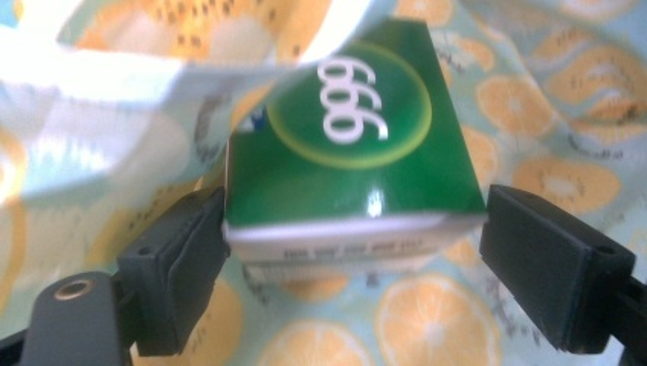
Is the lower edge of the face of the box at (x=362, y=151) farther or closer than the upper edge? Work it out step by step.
Normal (right, down, forward): [0.02, -0.38, -0.92]
Result: closer
